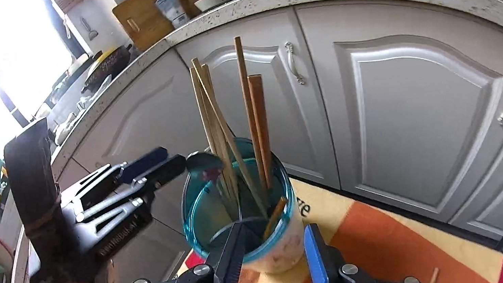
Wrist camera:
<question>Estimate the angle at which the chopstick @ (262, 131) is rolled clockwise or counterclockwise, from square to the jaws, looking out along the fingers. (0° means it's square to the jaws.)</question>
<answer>7° counterclockwise</answer>
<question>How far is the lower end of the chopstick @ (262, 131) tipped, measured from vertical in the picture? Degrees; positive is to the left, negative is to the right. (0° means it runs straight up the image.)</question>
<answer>-8</answer>
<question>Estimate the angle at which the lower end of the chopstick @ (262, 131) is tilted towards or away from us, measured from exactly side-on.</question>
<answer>30° away from us</answer>
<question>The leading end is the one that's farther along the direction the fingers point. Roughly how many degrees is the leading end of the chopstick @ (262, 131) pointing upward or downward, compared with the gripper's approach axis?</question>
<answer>65° downward</answer>
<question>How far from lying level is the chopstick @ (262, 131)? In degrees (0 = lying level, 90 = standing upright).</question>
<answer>69°</answer>
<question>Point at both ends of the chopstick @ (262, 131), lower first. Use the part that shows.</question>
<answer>(270, 188) and (254, 74)</answer>
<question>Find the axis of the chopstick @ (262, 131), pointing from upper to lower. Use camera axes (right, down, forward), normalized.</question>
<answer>(0.16, 0.86, 0.49)</answer>
